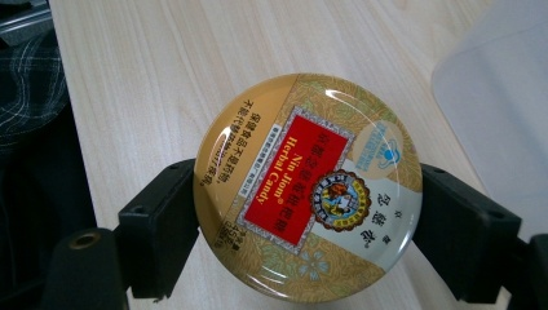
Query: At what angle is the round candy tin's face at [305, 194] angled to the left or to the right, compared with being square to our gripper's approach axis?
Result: left by 3 deg
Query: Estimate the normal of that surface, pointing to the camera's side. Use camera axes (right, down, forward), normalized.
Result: x=-0.05, y=-0.08, z=-1.00
